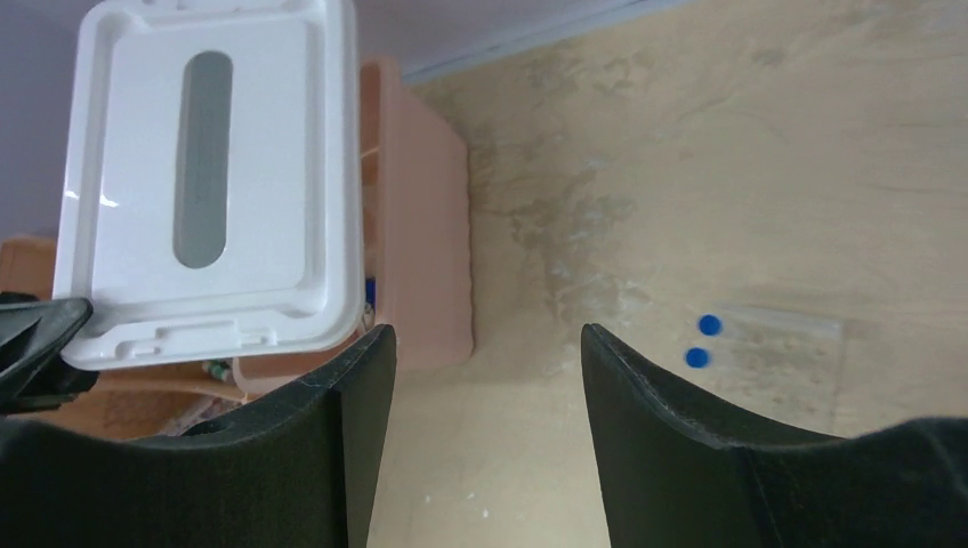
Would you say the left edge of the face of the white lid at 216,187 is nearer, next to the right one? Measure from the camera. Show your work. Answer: Normal (right, down, forward): (-0.08, -0.23, -0.97)
Result: no
